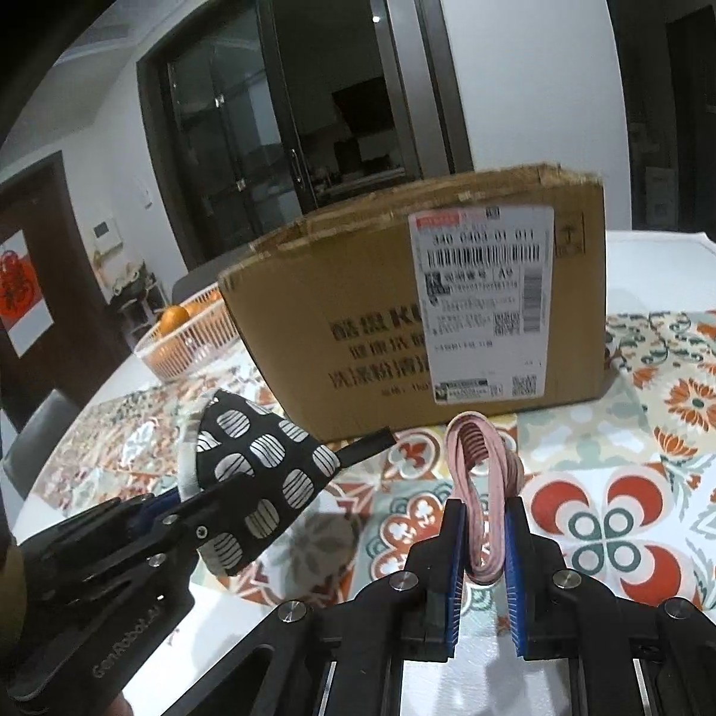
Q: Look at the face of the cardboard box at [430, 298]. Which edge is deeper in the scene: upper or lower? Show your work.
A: Normal (right, down, forward): [-0.19, 0.56, -0.81]
Result: The lower edge
